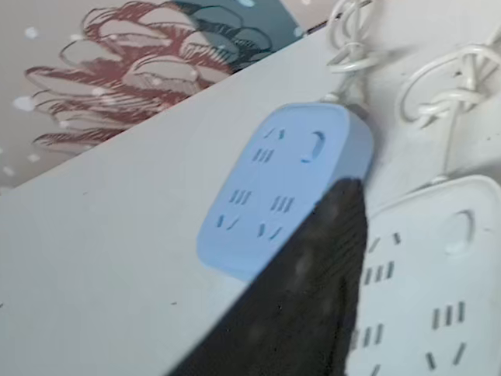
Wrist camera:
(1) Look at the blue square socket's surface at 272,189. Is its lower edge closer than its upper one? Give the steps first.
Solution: Normal (right, down, forward): [-0.71, -0.44, -0.56]
Result: Yes.
